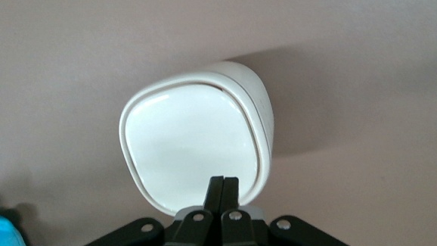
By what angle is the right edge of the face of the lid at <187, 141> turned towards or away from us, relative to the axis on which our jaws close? 7 degrees towards us.
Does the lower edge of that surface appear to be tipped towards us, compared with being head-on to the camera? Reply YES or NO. NO
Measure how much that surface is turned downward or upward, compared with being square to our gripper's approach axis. 5 degrees downward.
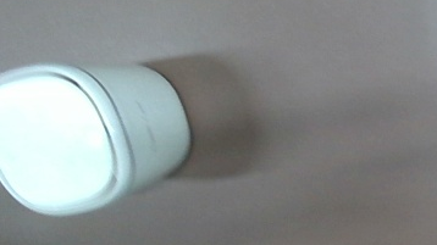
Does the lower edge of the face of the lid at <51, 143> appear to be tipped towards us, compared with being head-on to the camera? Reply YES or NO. NO
